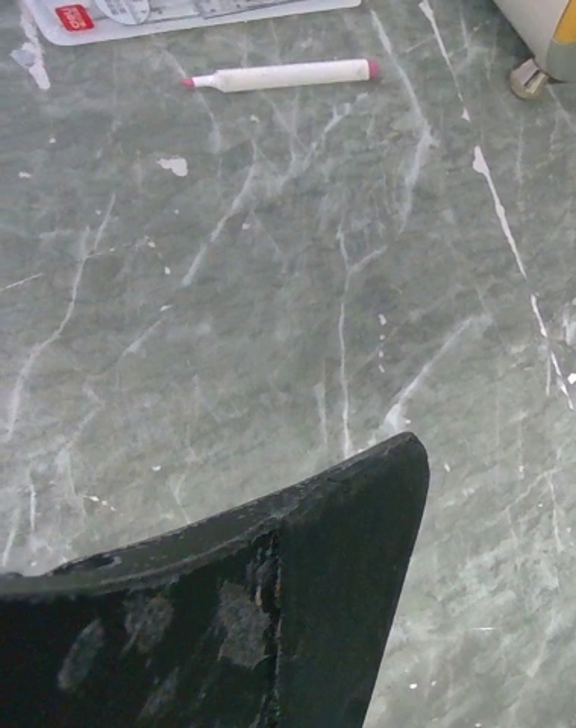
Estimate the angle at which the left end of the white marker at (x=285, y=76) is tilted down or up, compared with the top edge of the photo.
4 deg down
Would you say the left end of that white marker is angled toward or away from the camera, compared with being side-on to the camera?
toward the camera
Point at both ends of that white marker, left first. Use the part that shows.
(x=183, y=83) and (x=378, y=68)
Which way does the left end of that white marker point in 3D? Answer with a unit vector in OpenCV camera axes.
x=-0.93, y=0.33, z=-0.16
